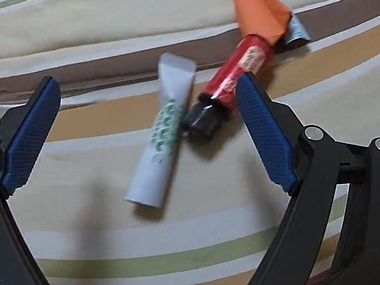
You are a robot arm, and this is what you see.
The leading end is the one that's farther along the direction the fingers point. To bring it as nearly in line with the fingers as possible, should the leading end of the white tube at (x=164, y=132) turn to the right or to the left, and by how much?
turn it 18° to the left

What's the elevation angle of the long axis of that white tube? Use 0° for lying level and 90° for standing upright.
1°

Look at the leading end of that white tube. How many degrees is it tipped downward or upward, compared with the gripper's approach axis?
30° upward

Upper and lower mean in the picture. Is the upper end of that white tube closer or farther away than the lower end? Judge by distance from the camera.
farther away

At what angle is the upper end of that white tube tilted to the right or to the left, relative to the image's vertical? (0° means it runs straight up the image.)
15° to the right

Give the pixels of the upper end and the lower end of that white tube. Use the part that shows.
(x=183, y=56) and (x=143, y=205)

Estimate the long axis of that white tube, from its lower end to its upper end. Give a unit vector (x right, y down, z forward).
x=0.19, y=-0.93, z=0.31

